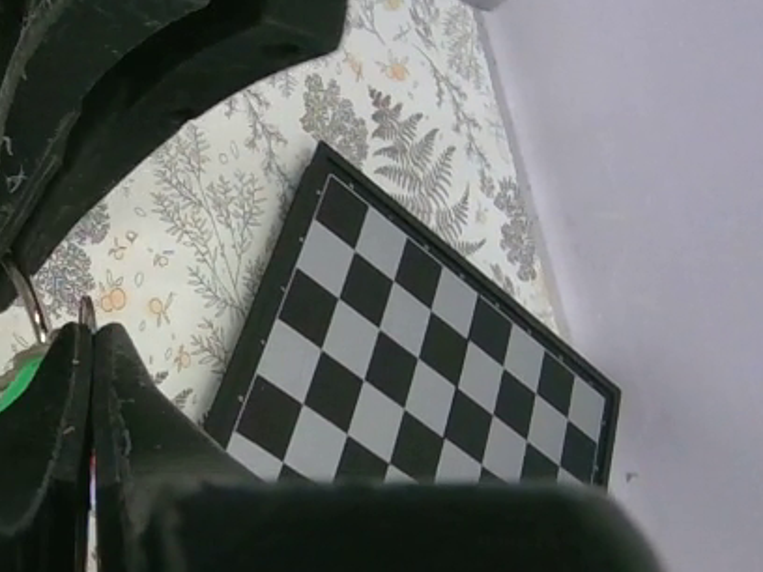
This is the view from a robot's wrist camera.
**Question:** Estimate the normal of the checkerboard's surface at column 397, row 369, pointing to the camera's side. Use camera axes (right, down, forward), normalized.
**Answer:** [0.72, -0.19, -0.67]

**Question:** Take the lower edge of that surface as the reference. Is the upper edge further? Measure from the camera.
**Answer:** yes

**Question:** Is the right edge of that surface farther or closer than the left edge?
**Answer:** farther

